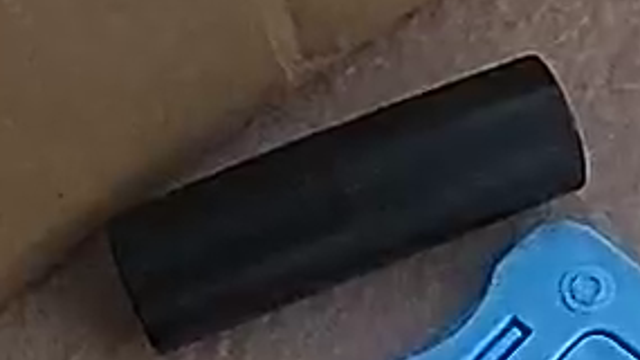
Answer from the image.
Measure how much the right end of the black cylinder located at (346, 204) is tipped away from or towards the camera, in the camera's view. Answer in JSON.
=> {"direction": "away", "degrees": 2}
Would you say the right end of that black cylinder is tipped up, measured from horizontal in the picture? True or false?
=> true
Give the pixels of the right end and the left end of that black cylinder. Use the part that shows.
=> (574, 116) and (120, 296)
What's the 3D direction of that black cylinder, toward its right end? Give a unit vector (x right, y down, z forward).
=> (0.93, -0.37, 0.03)
